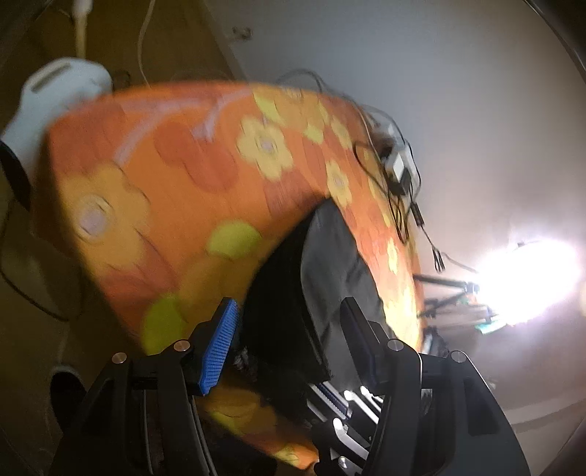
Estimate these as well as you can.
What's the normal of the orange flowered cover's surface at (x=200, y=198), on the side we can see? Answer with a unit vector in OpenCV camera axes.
(0.73, -0.20, -0.65)
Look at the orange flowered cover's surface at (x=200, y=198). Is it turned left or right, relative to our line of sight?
right
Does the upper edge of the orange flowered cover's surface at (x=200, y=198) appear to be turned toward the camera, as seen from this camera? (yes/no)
no
